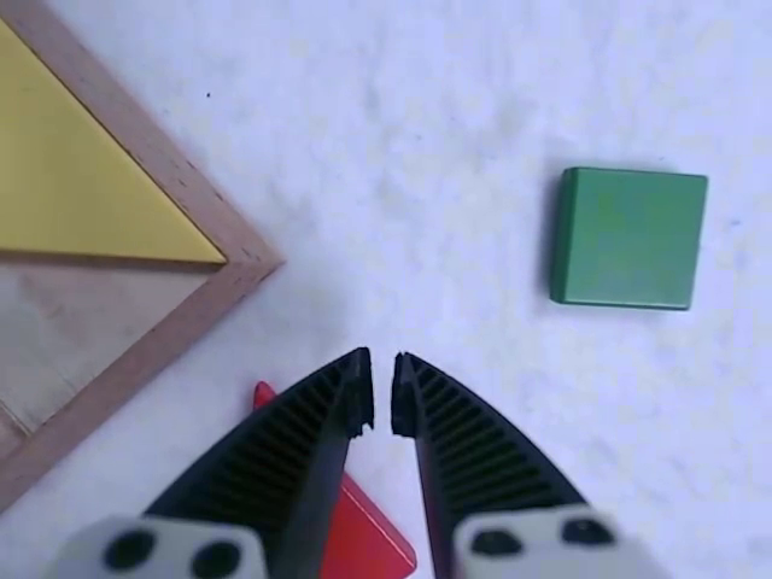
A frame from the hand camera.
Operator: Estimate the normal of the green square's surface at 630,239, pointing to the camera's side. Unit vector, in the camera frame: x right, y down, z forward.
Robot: [-0.03, 0.13, -0.99]
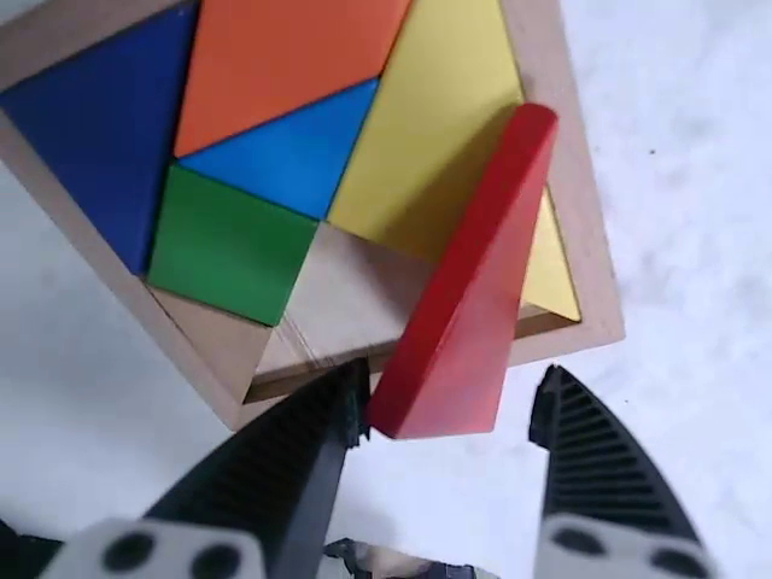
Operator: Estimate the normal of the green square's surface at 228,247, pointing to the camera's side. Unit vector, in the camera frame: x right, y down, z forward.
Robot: [-0.05, 0.61, -0.79]
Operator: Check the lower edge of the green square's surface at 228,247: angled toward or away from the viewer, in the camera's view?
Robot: Away.
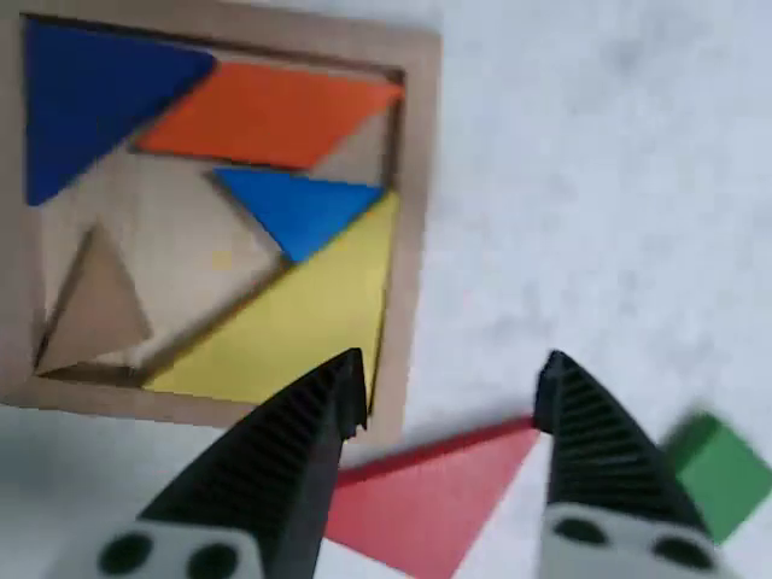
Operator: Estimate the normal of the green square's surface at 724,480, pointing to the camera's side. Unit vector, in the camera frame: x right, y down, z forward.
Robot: [0.08, 0.19, -0.98]
